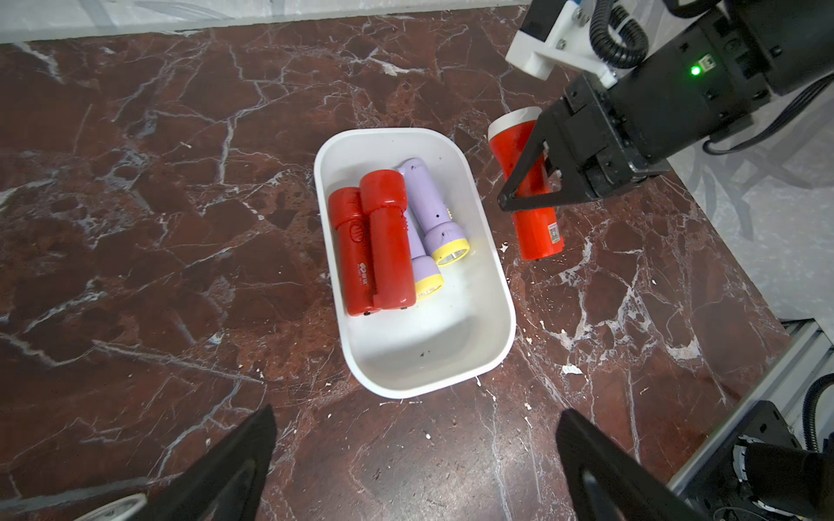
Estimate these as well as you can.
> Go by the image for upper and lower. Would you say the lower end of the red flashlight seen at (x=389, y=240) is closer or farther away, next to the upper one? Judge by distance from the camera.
closer
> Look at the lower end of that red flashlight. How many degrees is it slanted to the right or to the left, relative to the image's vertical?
9° to the right
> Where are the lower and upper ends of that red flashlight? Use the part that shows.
(x=399, y=308) and (x=378, y=170)
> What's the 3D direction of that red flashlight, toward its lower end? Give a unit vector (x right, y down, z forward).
[0.17, 0.98, -0.10]
